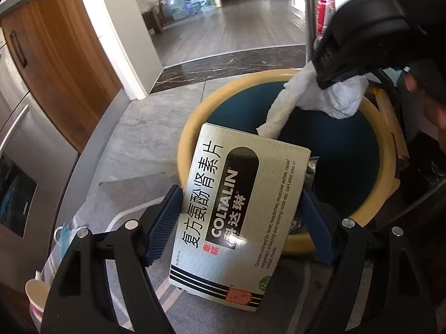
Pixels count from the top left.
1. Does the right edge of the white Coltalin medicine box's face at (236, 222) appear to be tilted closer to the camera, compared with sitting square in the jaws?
yes
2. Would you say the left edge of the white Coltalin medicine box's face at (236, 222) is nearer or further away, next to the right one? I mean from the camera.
further away
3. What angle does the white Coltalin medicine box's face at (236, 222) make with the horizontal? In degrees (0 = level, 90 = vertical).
25 deg
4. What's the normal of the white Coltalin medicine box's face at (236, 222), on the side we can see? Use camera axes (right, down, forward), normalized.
x=-0.21, y=-0.12, z=-0.97
